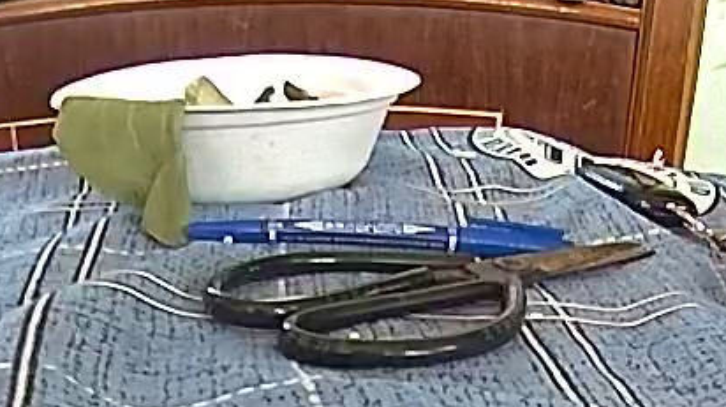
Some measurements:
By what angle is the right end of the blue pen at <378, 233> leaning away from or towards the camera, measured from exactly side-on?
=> 8 degrees away from the camera
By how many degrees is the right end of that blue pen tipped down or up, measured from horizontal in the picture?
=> 2 degrees down
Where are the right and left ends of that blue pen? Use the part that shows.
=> <569, 247> and <185, 235>
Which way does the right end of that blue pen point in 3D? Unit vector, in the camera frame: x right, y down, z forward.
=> x=0.99, y=0.03, z=0.12
